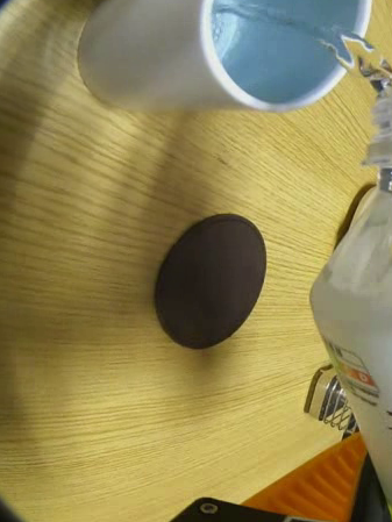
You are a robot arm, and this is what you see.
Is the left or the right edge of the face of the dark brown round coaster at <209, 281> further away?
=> The right edge.
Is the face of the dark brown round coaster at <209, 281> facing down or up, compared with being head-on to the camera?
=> Down.
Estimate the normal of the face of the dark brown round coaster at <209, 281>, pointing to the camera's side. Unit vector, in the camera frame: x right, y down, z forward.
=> (0.59, 0.28, -0.76)
